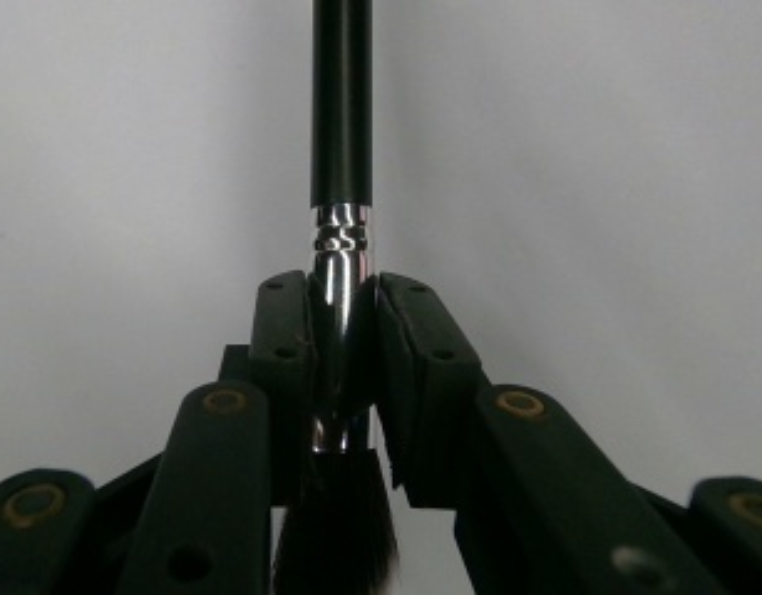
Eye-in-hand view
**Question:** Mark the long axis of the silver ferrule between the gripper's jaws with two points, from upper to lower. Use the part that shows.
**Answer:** [342, 204] and [339, 453]

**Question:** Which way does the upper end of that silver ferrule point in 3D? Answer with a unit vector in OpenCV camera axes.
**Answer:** [0.01, -1.00, 0.07]

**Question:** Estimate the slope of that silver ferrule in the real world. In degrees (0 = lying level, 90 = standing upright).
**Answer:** 4 degrees

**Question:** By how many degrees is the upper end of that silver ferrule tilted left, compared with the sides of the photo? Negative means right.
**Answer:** -1

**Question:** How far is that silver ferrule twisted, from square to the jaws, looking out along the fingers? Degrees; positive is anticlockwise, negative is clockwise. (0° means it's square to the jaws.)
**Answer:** -1

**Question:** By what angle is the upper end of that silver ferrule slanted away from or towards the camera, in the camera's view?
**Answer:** away by 1 degree

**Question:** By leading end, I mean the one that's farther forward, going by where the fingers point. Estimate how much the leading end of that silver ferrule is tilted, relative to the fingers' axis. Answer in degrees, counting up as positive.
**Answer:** 68

